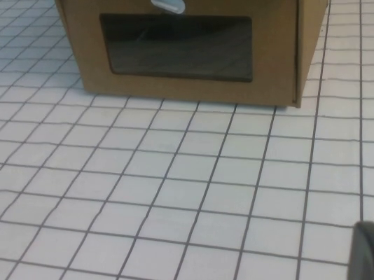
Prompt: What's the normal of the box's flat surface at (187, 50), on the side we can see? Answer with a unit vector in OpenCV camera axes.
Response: [-0.32, 0.57, -0.76]

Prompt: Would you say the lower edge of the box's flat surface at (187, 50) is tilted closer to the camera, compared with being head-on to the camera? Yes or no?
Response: No.

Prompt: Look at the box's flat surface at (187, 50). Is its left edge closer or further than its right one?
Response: Further.

